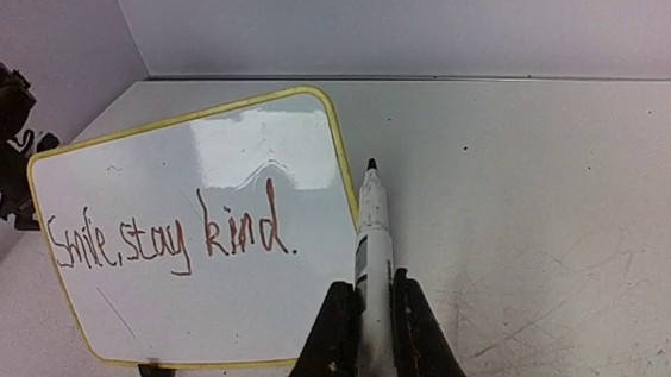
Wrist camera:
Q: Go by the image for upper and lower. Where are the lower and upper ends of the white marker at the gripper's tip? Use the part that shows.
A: (x=376, y=376) and (x=373, y=159)
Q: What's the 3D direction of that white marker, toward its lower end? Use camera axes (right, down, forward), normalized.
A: (-0.08, 0.50, -0.86)
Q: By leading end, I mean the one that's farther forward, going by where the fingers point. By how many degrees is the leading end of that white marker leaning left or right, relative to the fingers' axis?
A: 0 degrees
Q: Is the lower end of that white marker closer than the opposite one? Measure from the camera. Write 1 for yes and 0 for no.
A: 1
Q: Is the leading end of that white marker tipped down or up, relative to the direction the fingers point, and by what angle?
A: 9 degrees down
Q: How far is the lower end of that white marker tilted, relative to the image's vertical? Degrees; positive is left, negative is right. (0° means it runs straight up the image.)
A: -1
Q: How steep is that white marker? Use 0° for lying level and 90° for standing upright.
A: 16 degrees
